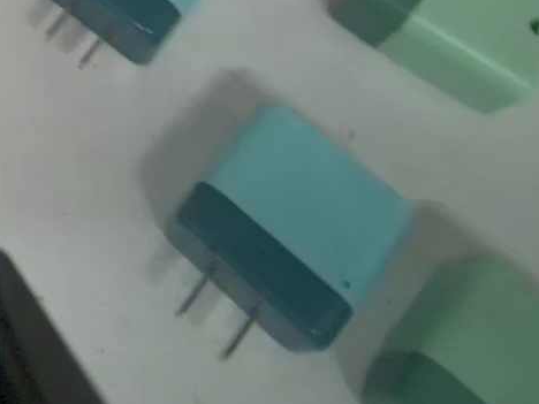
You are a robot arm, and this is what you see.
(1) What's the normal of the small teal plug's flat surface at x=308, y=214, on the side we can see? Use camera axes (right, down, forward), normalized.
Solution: x=0.31, y=-0.22, z=-0.93
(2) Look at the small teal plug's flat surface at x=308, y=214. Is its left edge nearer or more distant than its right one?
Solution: nearer
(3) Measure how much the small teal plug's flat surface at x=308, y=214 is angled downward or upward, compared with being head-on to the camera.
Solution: up by 13 degrees
